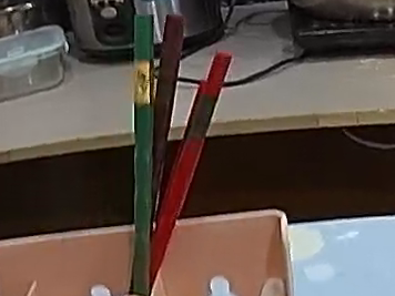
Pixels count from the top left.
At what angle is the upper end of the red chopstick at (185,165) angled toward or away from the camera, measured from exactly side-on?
Toward by 4°
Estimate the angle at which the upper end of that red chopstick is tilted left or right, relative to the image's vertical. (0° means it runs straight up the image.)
Right by 18°
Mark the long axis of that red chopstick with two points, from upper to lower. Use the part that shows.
(222,51) and (147,280)
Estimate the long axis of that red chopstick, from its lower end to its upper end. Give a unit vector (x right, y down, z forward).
x=0.31, y=-0.95, z=-0.04
